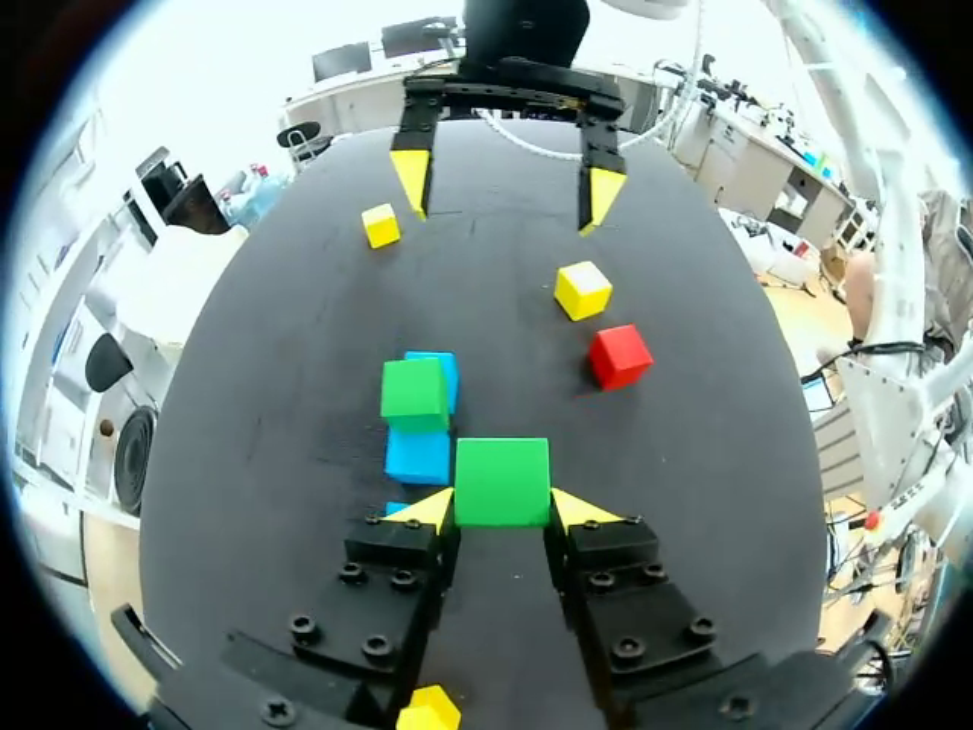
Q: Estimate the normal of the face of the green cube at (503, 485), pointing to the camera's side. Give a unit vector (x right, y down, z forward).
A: [-0.06, -0.49, -0.87]
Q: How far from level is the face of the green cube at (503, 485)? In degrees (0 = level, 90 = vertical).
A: 1°
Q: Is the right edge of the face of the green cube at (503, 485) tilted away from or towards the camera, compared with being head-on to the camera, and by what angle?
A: towards the camera by 1°
